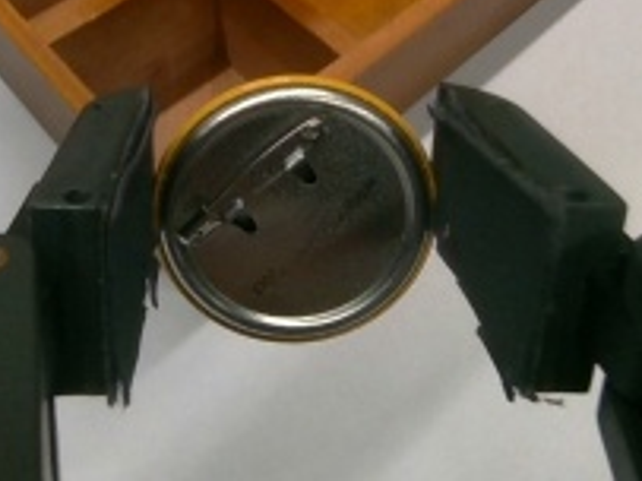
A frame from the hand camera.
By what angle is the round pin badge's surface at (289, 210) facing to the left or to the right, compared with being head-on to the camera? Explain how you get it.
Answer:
Normal (right, down, forward): x=0.12, y=0.23, z=-0.96
Result: 4 degrees right.
